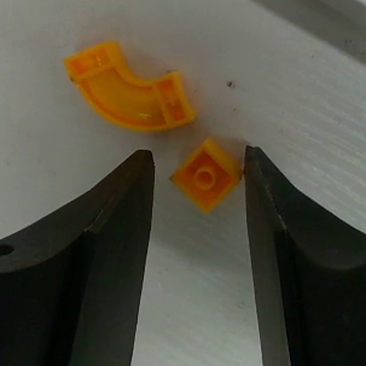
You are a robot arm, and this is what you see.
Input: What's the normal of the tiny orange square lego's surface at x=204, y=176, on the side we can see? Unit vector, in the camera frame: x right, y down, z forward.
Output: [-0.13, 0.19, -0.97]
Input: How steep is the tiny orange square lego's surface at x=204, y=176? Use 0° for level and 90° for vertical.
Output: 8°
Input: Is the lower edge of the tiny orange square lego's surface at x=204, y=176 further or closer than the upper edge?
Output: further
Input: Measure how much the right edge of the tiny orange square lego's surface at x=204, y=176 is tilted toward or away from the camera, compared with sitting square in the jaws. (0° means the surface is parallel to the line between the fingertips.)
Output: 3° toward
